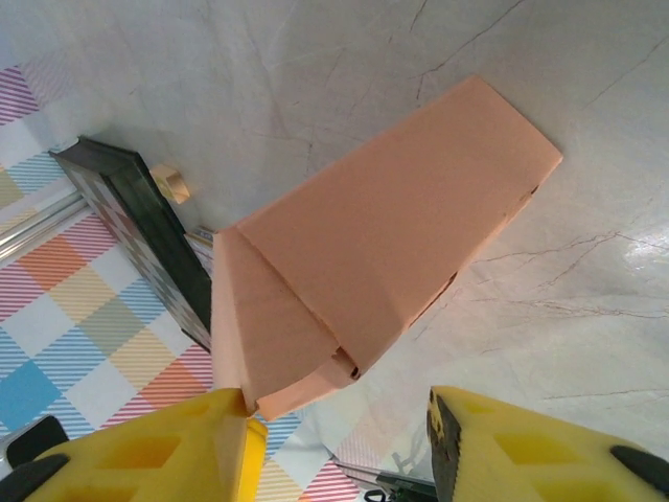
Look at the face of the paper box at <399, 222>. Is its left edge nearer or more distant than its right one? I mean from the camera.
Nearer
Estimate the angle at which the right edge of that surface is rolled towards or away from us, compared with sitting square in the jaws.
Away from us by 14 degrees
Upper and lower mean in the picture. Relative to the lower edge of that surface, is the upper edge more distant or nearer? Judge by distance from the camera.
More distant
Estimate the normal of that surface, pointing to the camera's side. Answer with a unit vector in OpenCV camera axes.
(0.23, -0.41, -0.88)
